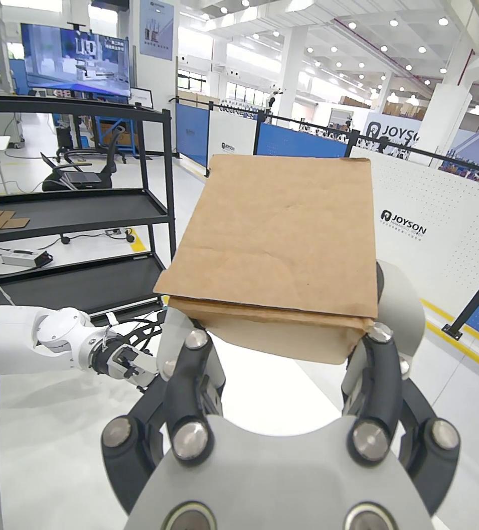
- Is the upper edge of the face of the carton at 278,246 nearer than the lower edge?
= no
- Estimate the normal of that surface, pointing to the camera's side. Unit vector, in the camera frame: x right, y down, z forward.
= x=-0.24, y=-0.43, z=-0.87
